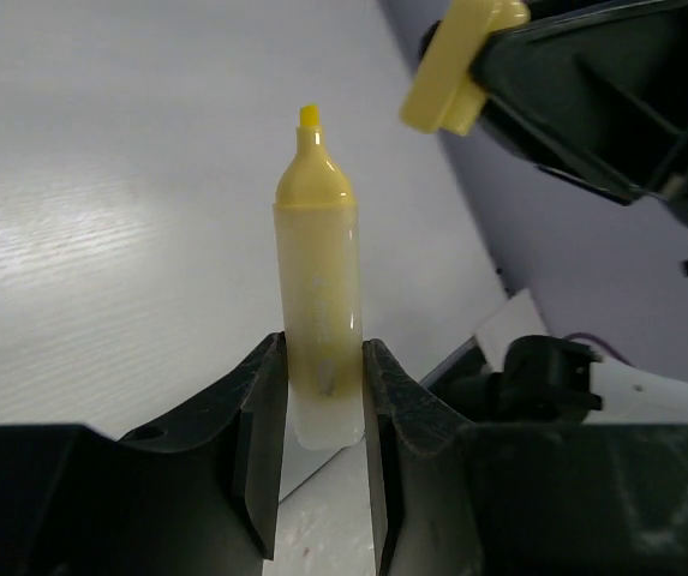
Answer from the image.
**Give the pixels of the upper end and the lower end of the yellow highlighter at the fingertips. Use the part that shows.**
(306, 105) and (331, 448)

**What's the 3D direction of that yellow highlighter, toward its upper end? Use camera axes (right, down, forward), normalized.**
x=-0.06, y=-0.97, z=-0.25

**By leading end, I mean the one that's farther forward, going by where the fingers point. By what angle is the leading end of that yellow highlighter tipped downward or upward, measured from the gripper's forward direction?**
up by 54°

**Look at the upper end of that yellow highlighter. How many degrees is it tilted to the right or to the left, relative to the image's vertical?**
left by 4°

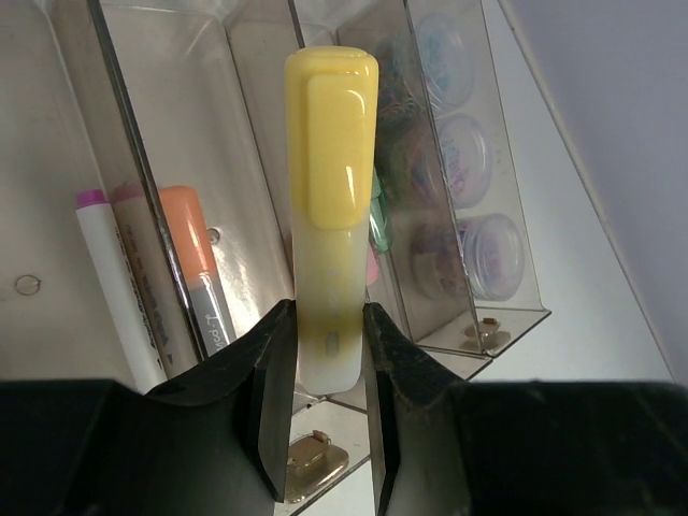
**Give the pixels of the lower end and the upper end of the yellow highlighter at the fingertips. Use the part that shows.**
(329, 393) and (326, 46)

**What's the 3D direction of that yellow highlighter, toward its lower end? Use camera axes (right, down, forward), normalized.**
x=-0.01, y=0.86, z=0.51

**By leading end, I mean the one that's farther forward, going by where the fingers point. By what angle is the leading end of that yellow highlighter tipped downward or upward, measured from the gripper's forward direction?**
up by 70°

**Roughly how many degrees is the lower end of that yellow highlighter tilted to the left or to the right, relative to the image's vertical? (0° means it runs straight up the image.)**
right by 1°

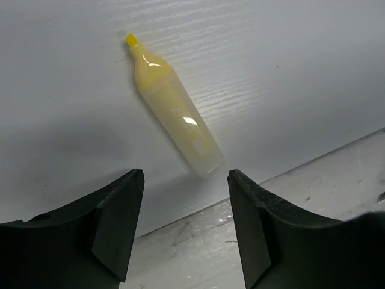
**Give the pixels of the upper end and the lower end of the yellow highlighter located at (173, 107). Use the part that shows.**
(127, 34) and (215, 172)

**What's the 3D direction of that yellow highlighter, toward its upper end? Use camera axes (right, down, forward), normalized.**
x=-0.46, y=-0.71, z=-0.52

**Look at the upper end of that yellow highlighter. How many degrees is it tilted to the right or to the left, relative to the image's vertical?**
left by 32°

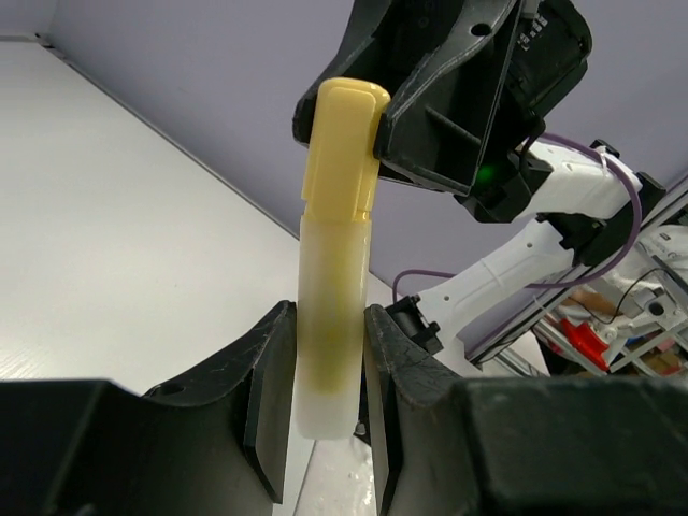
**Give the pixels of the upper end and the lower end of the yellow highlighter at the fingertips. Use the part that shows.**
(347, 78) and (323, 439)

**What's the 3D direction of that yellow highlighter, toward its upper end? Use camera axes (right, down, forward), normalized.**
x=0.07, y=-0.99, z=-0.15

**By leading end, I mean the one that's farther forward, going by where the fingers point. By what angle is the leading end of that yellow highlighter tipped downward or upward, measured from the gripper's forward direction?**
up by 48°

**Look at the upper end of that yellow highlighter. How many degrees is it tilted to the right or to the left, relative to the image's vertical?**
right by 4°

